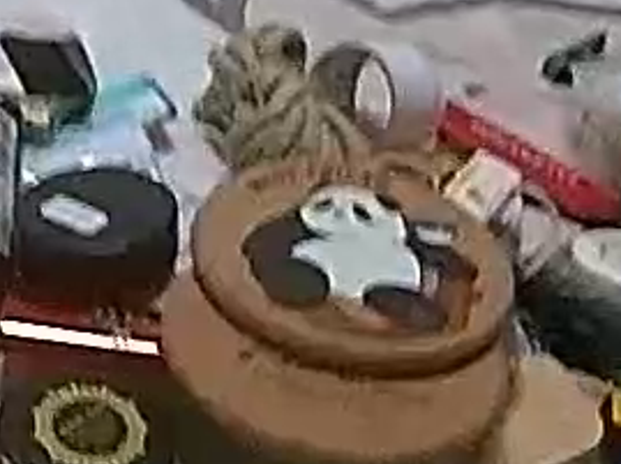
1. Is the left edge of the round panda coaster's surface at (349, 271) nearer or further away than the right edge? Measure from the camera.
nearer
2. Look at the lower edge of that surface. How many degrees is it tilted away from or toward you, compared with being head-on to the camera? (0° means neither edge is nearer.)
toward by 55°
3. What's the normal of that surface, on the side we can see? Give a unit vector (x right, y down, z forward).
(0.21, -0.81, -0.55)
